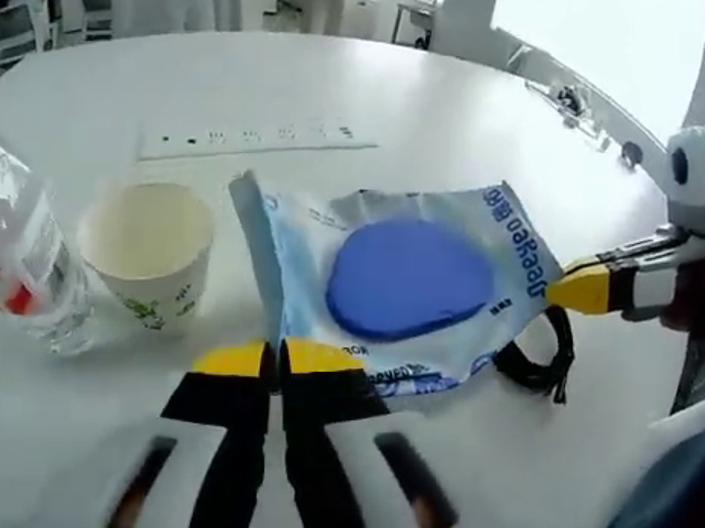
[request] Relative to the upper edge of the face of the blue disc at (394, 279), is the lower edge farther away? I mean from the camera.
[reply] Nope.
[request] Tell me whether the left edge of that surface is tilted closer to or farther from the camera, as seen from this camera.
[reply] Closer to the camera.
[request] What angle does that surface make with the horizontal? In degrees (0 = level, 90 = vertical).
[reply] 6°.
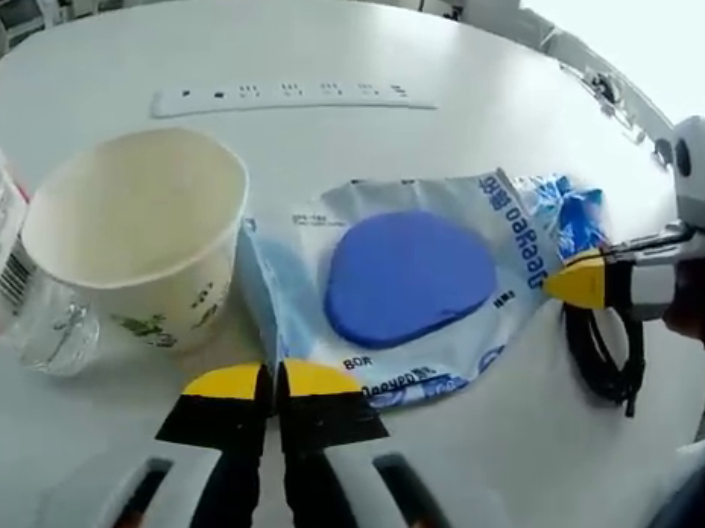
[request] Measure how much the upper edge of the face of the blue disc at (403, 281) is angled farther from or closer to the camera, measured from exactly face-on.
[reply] Farther from the camera by 29°.
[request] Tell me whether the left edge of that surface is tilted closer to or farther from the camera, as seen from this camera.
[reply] Closer to the camera.
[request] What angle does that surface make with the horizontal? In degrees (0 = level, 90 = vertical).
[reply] 2°.
